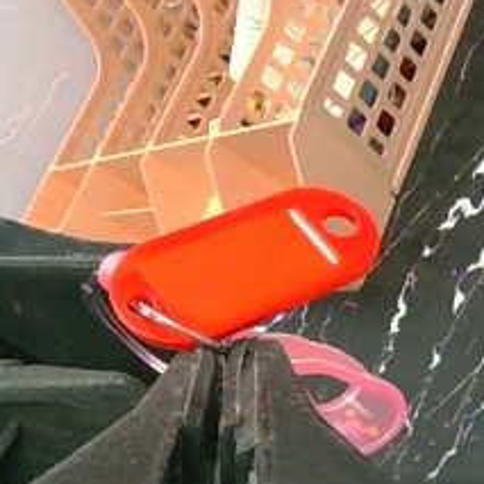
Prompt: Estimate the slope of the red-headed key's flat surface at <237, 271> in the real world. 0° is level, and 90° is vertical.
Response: 45°.

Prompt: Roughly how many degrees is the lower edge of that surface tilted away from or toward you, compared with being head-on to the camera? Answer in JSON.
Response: {"direction": "toward", "degrees": 21}

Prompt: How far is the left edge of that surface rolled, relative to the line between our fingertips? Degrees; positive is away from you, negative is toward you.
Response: 4

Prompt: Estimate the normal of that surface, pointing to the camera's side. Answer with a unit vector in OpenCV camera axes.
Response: x=-0.08, y=-0.38, z=-0.92

